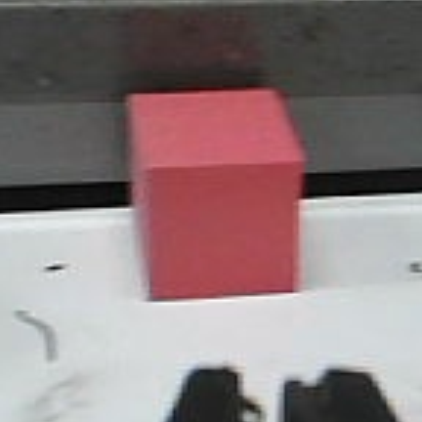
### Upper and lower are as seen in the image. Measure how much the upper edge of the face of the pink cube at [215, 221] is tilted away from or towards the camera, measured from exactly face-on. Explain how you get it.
Normal (right, down, forward): x=0.11, y=0.54, z=-0.84
Result: Towards by 33°

